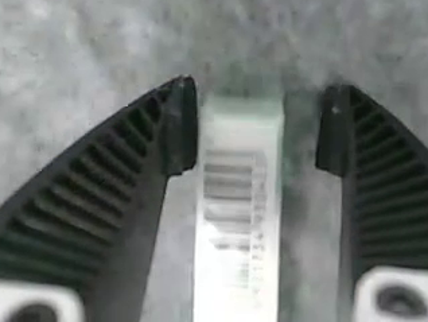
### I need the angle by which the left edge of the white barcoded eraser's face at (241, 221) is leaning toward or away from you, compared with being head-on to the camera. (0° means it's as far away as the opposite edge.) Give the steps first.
Normal (right, down, forward): [-0.14, 0.31, -0.94]
Result: 6° away from me

